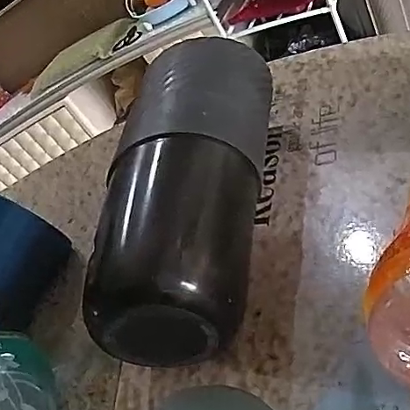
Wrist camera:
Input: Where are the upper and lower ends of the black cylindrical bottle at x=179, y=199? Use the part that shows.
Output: x=218, y=38 and x=156, y=366
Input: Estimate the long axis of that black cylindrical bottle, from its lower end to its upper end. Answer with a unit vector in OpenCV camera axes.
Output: [0.09, -0.79, 0.61]
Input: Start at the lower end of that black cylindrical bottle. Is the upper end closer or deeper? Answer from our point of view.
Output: deeper
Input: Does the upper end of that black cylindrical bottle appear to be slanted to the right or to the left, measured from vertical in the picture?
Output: right
